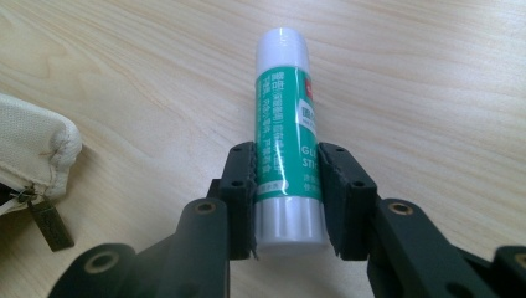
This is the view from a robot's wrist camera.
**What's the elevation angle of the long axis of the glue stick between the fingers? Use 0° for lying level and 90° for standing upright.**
3°

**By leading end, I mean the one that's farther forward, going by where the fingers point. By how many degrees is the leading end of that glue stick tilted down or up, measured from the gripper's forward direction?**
45° up

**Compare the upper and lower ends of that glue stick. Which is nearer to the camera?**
lower

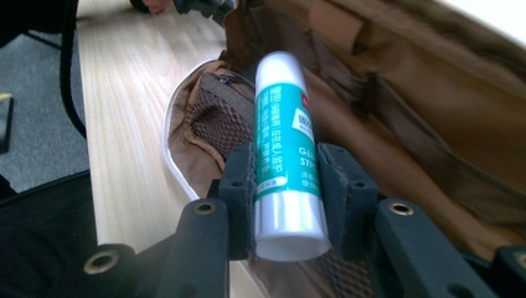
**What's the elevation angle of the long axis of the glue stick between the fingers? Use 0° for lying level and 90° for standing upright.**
2°

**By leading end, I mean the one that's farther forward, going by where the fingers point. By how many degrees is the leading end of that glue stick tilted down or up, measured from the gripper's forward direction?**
37° up

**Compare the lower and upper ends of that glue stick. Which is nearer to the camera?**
lower

